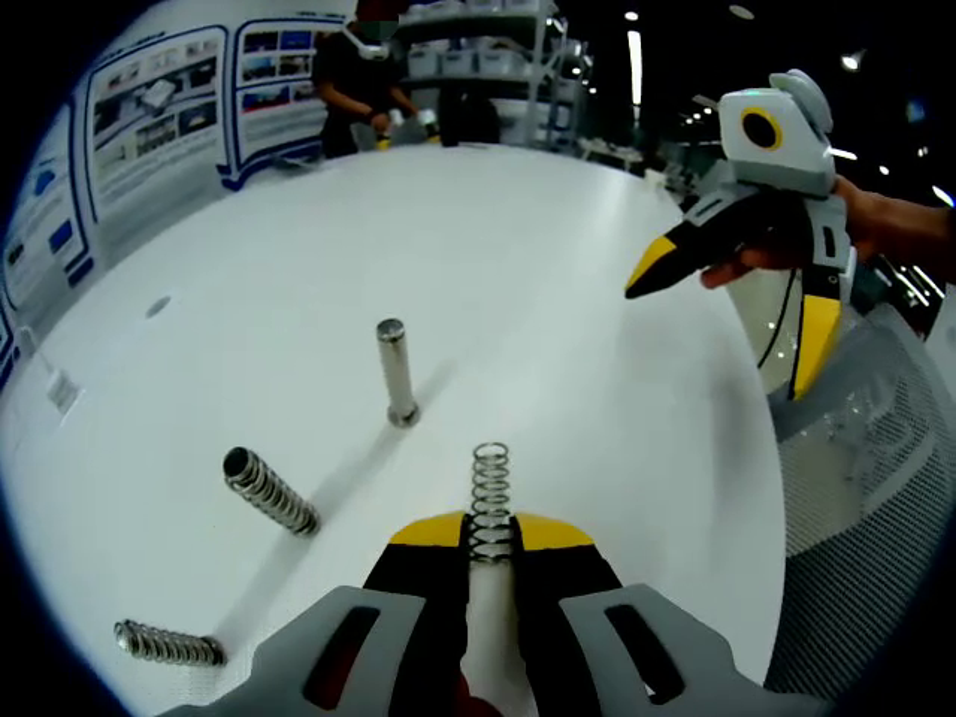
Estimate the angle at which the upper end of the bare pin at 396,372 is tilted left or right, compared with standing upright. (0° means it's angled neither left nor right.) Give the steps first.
Ends: upper 387,318; lower 407,425
Axis, lower to upper (right, down, forward): [0.06, -0.71, -0.70]
Up: [0.08, -0.72, -0.69]
Result: 1° left
